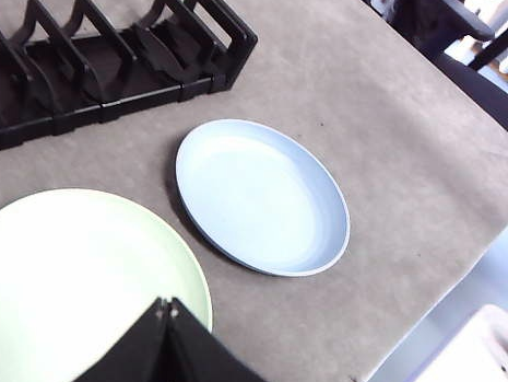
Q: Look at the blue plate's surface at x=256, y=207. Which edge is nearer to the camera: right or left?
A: left
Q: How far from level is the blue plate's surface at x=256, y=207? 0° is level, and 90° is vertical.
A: 1°
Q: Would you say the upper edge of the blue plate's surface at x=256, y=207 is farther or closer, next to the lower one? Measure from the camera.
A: farther
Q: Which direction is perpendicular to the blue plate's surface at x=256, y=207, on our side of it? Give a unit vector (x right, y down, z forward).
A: [0.47, -0.58, -0.66]
